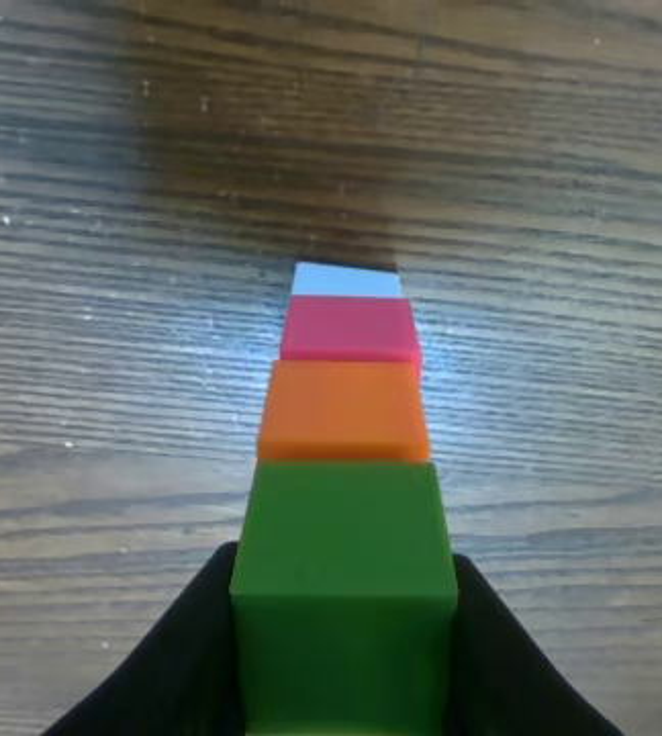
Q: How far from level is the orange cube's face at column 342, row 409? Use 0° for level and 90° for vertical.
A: 84 degrees
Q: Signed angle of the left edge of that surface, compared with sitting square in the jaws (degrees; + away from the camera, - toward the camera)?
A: 0
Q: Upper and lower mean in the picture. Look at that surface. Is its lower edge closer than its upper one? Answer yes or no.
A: yes
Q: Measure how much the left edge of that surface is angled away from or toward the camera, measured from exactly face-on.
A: 2 degrees toward
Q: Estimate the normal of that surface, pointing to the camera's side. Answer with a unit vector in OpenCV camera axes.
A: x=0.01, y=-0.84, z=-0.54
